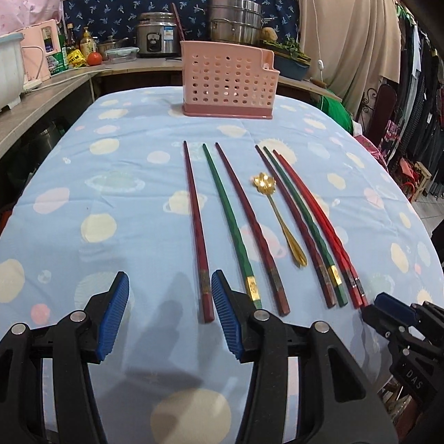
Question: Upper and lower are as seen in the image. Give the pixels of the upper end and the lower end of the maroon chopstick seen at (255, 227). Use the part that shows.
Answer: (215, 143) and (285, 315)

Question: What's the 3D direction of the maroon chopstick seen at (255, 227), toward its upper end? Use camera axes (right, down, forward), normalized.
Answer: x=-0.24, y=-0.76, z=0.60

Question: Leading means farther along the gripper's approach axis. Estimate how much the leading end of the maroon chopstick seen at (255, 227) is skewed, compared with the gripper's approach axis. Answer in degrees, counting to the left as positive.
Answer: 6

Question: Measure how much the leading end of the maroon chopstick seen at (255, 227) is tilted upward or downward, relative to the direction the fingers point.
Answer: Upward by 34°.

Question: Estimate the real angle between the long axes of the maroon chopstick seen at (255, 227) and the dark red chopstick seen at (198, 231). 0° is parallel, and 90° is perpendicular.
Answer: 4°.

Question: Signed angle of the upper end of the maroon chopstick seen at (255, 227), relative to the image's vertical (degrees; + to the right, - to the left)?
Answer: -22

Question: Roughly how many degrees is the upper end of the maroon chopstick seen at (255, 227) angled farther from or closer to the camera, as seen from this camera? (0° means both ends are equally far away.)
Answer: Farther from the camera by 40°.

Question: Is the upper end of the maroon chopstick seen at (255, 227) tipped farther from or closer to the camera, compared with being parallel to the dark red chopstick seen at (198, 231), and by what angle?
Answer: Closer to the camera by 2°.

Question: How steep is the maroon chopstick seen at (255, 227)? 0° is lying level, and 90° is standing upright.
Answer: 0°.

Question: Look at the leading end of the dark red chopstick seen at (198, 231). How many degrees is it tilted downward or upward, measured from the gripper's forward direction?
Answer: Upward by 34°.

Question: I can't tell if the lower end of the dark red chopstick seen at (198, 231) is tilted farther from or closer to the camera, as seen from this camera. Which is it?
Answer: Closer to the camera.

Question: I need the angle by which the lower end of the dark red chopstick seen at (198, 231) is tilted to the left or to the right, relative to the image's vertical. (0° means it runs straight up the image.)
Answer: To the right by 8°.

